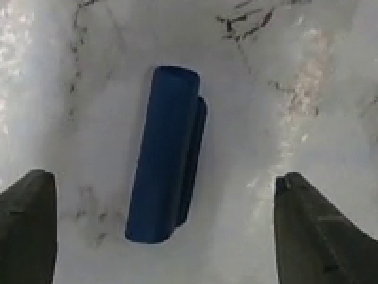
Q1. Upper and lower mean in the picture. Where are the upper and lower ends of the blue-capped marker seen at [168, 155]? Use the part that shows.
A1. [180, 68] and [155, 244]

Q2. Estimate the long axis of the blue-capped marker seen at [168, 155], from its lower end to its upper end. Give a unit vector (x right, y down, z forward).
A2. x=0.14, y=-0.95, z=-0.29

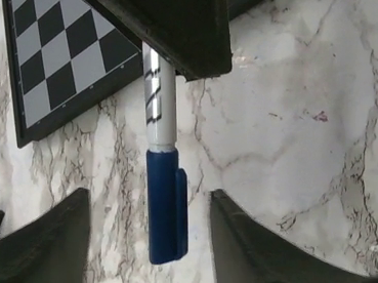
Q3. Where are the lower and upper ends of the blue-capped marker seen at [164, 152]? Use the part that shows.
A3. [174, 262] and [154, 42]

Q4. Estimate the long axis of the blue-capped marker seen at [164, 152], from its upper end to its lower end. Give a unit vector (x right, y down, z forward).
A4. x=0.08, y=0.99, z=0.09

